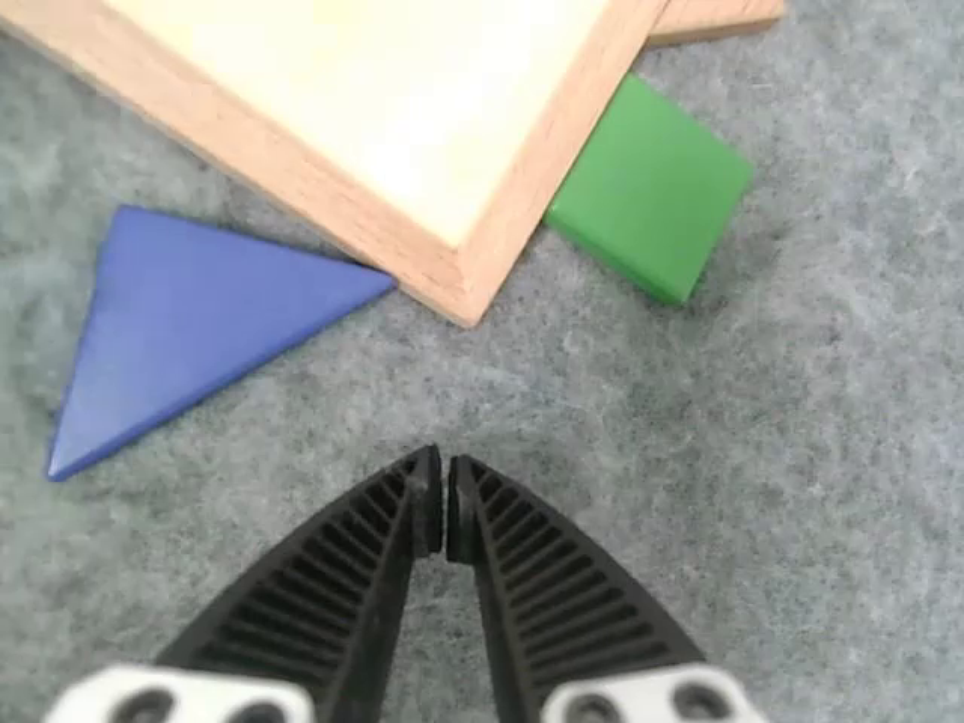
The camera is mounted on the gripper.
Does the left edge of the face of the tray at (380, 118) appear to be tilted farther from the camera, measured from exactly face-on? No
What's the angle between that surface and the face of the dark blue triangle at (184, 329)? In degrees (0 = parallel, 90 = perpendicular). 6°
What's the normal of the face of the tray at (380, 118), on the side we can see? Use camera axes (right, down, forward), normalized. x=0.31, y=-0.07, z=-0.95
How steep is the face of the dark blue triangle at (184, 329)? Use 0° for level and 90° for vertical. 3°
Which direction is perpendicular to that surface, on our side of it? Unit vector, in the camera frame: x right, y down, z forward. x=0.26, y=0.02, z=-0.97
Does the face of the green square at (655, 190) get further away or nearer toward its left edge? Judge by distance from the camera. Nearer
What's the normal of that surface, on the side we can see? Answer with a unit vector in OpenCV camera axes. x=0.22, y=-0.06, z=-0.97
